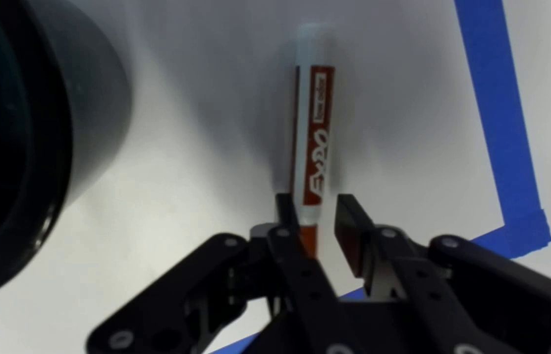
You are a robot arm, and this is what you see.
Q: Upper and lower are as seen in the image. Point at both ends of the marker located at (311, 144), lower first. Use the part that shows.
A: (304, 257) and (319, 23)
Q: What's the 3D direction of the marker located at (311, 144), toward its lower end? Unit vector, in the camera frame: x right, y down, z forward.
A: x=-0.05, y=0.99, z=0.14
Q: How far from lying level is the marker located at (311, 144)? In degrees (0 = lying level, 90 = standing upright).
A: 7°
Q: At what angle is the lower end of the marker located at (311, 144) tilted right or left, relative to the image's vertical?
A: Left by 4°
